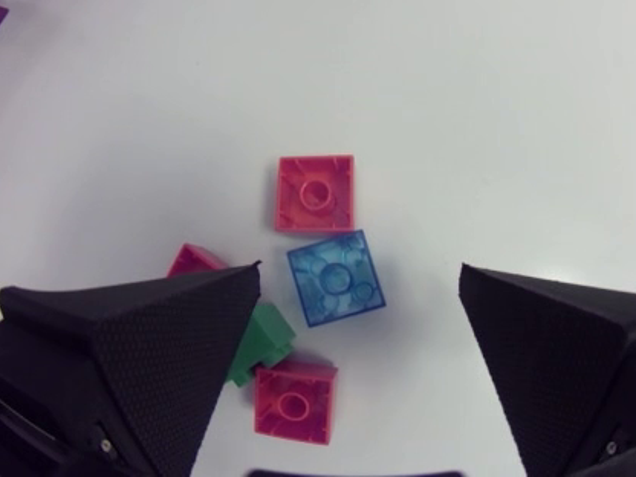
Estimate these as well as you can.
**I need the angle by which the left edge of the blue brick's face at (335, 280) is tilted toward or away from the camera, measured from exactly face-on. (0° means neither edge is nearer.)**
9° away

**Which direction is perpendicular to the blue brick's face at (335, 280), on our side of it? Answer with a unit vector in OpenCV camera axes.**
x=-0.20, y=-0.12, z=-0.97

